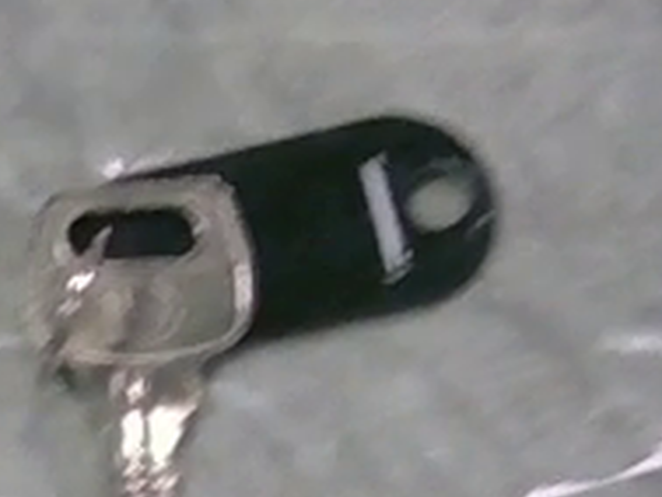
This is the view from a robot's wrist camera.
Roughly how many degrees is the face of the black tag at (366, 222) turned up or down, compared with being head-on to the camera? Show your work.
Normal (right, down, forward): x=0.16, y=-0.22, z=-0.96
Result: up by 14°
